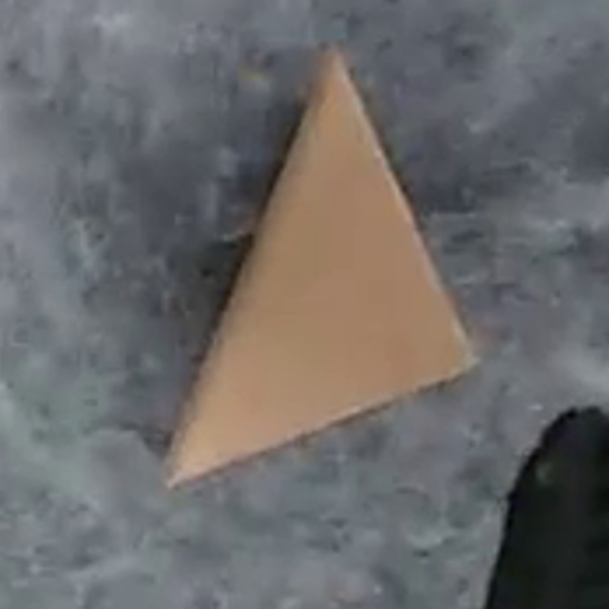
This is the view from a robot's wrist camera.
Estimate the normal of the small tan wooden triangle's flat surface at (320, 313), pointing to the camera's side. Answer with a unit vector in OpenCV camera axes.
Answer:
x=0.10, y=0.31, z=-0.95
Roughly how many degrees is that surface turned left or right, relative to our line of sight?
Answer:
Right by 7 degrees.
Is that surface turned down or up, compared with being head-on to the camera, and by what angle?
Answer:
Down by 18 degrees.
